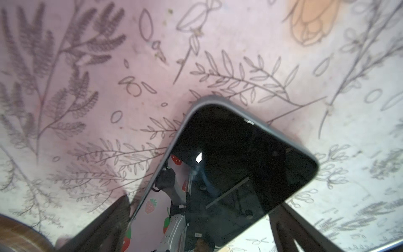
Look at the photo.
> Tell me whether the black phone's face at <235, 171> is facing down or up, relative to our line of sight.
down
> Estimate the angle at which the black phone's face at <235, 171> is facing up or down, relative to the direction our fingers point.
1 degree down
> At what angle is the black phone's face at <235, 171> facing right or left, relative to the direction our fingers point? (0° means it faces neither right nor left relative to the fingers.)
3 degrees left
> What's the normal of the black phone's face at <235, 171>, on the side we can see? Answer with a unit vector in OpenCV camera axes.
[-0.02, 0.48, -0.88]
